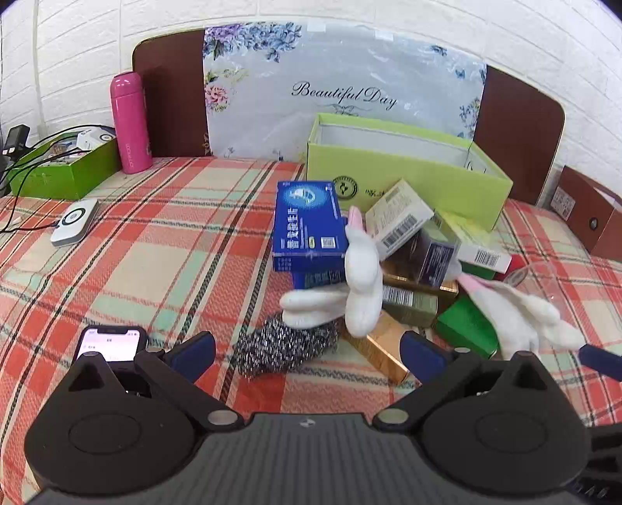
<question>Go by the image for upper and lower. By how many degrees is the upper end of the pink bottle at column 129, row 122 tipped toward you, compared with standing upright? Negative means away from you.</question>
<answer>-5</answer>
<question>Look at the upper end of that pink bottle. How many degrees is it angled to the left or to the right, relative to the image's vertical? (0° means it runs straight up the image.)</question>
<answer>7° to the left</answer>
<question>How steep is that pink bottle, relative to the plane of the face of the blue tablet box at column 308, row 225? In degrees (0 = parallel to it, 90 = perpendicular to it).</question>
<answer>83°</answer>
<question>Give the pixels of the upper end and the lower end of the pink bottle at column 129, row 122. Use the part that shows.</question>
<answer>column 125, row 72 and column 137, row 172</answer>
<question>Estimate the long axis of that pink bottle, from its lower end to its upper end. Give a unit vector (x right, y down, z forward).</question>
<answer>x=0.06, y=-0.81, z=-0.59</answer>
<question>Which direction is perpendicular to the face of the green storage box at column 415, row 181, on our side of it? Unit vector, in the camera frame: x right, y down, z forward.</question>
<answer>x=-0.10, y=0.67, z=-0.74</answer>
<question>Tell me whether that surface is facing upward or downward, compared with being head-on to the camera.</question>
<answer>downward</answer>
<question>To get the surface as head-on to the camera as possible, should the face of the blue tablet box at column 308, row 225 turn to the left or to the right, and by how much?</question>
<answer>turn it 3° to the left</answer>
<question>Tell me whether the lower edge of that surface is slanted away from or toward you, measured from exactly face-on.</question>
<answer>toward me</answer>
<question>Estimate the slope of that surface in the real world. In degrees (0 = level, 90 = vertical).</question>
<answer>3°</answer>
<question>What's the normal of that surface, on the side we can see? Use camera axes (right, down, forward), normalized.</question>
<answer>x=0.04, y=-0.73, z=-0.68</answer>
